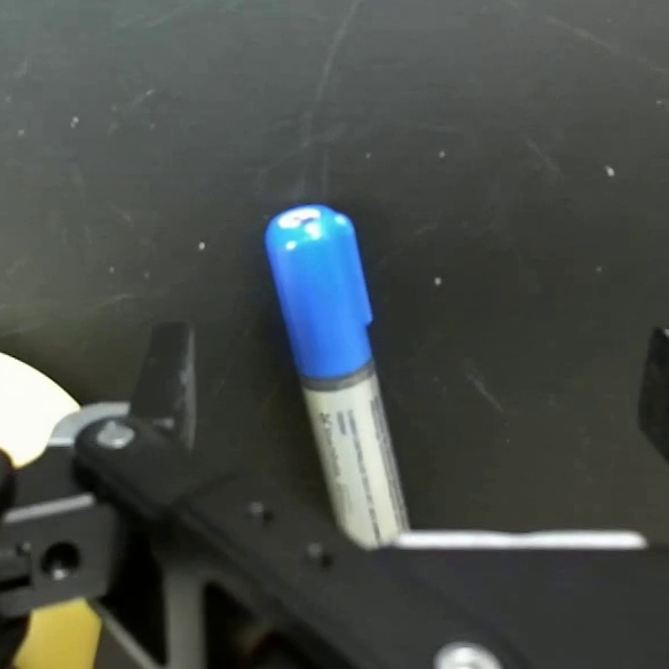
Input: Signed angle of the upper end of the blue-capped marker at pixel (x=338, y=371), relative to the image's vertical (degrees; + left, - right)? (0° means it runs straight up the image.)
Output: 13
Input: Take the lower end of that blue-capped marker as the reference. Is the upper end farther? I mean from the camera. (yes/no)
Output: No
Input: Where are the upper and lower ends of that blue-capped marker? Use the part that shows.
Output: (x=301, y=206) and (x=377, y=546)
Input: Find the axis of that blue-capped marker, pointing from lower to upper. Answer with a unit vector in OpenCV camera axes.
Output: (-0.19, -0.88, -0.44)
